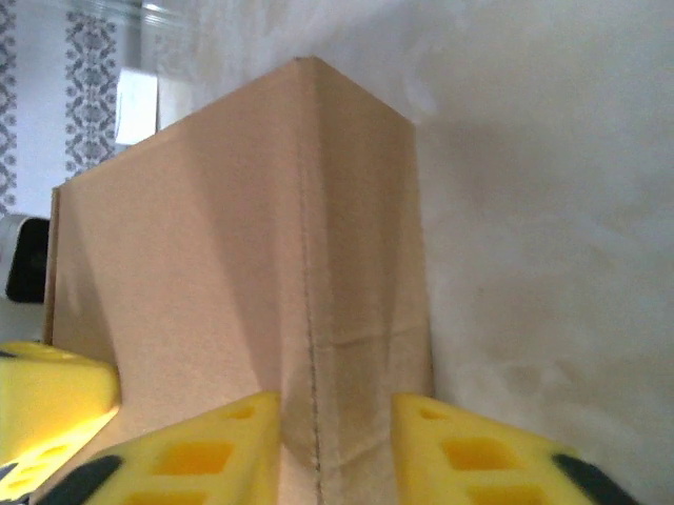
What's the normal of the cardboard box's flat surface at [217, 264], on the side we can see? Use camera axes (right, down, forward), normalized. (-0.61, -0.05, -0.79)
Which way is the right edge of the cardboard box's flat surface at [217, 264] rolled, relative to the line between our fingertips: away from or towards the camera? Towards.
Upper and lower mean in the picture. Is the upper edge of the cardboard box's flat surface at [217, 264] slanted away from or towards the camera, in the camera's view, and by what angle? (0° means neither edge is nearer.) 2 deg away.
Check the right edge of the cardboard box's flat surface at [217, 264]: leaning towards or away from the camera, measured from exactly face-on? Towards.
